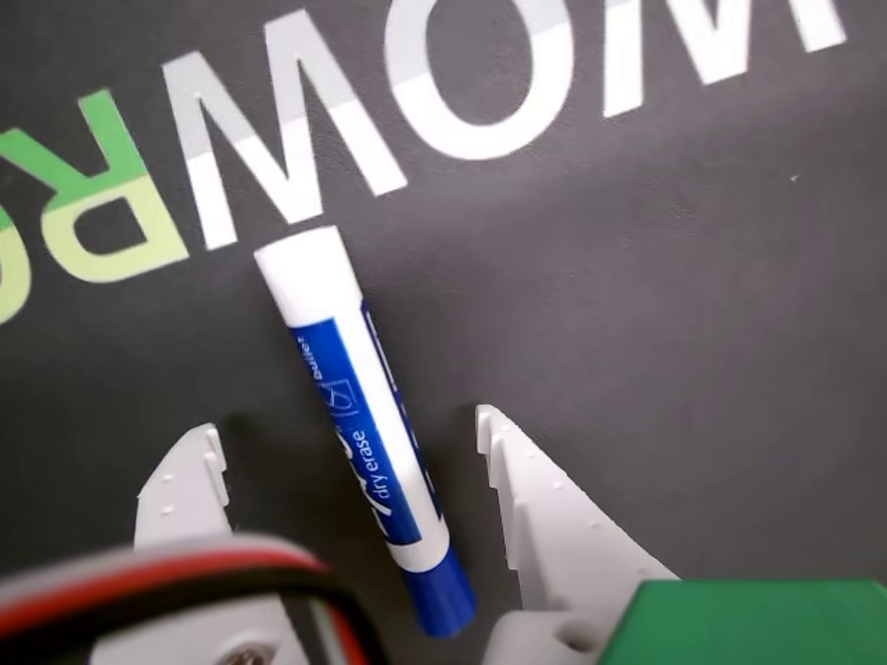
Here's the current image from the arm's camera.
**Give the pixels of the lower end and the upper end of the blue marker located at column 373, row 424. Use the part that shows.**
column 458, row 632 and column 295, row 235

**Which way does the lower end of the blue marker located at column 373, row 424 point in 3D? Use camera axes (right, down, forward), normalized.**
(0.29, 0.90, 0.34)

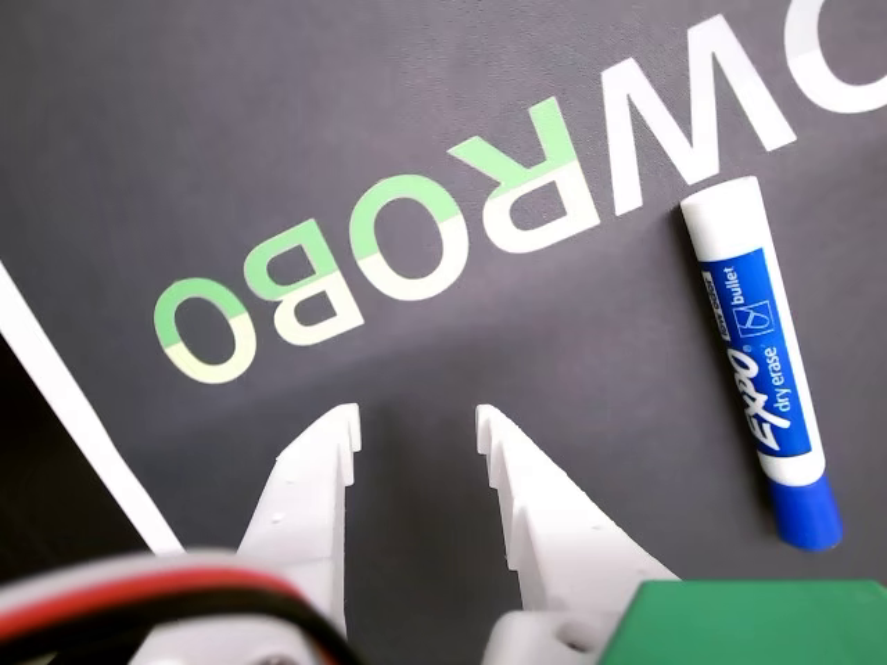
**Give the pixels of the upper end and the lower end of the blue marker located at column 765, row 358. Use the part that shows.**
column 715, row 186 and column 816, row 550

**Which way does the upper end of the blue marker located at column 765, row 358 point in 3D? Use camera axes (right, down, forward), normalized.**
(-0.40, -0.89, -0.21)

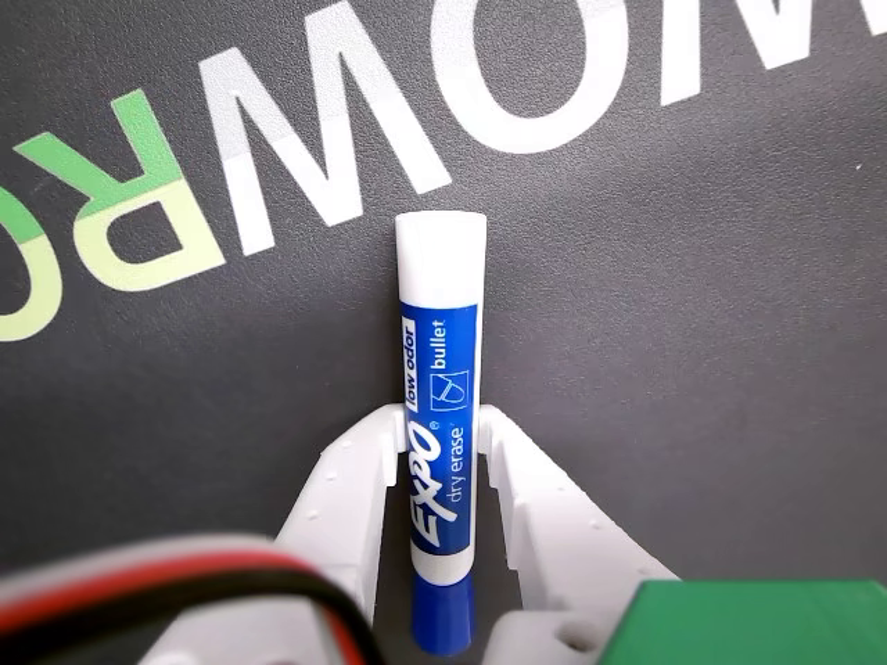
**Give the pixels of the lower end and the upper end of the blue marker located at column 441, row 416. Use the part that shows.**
column 439, row 654 and column 442, row 211

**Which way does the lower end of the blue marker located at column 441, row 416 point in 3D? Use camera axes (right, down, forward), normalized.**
(-0.01, 0.93, 0.37)

